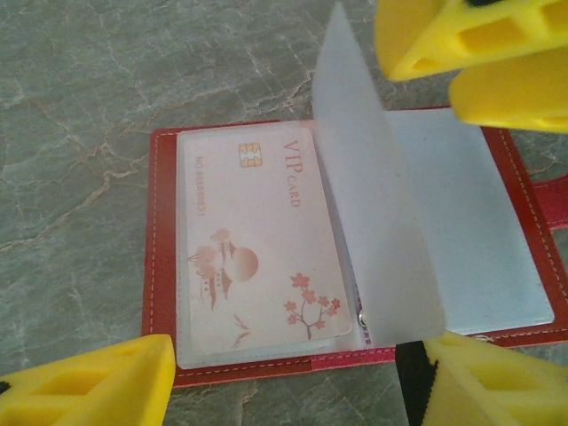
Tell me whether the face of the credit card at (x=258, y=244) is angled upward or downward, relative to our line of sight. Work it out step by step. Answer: Normal (right, down, forward): x=0.01, y=-0.40, z=-0.92
Result: upward
